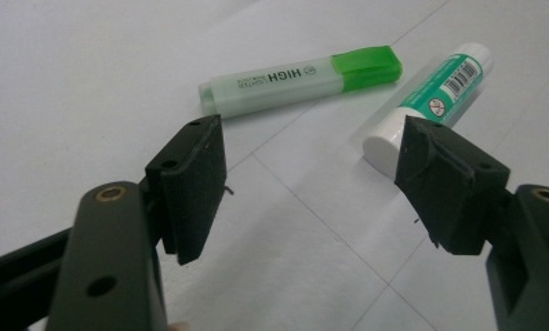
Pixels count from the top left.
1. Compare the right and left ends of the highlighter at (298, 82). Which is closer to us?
Left.
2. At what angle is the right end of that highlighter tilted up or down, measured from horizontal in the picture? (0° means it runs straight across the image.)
12° up.
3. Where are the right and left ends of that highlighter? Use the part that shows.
(401, 60) and (200, 103)
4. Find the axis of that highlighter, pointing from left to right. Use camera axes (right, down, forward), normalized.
(0.96, -0.25, 0.12)
